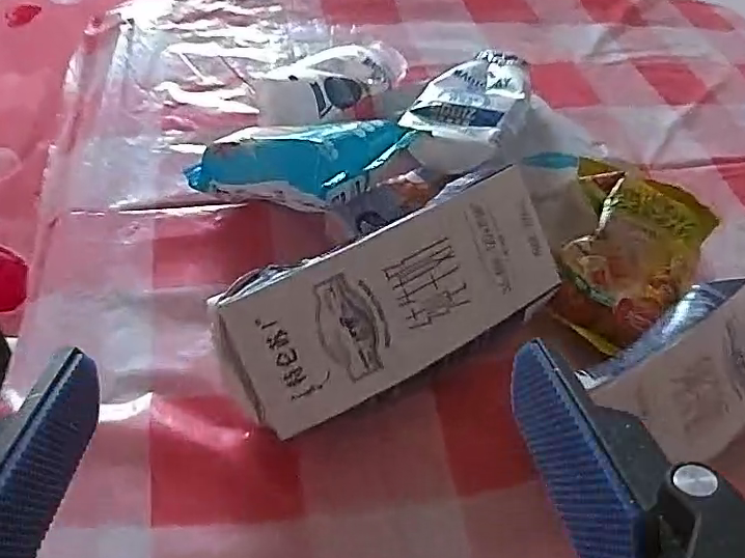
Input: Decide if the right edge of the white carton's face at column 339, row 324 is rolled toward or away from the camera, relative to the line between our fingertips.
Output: Away
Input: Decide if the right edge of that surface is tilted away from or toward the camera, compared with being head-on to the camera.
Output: Away
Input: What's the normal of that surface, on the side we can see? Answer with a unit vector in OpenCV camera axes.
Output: x=0.27, y=0.02, z=-0.96
